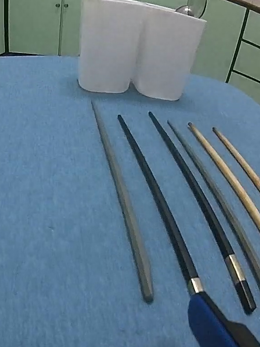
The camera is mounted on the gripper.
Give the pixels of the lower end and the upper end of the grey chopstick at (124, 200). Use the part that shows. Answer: (152, 301) and (91, 100)
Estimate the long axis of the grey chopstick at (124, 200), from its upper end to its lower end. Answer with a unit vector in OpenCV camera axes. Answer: x=0.23, y=0.64, z=-0.73
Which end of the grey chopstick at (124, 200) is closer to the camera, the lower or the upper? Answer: lower
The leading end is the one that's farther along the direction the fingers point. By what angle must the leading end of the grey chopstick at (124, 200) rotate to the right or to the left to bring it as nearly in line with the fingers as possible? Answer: turn it 6° right
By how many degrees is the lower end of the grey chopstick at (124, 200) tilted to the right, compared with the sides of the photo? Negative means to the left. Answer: 17
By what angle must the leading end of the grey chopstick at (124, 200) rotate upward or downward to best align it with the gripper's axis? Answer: turn it 34° down
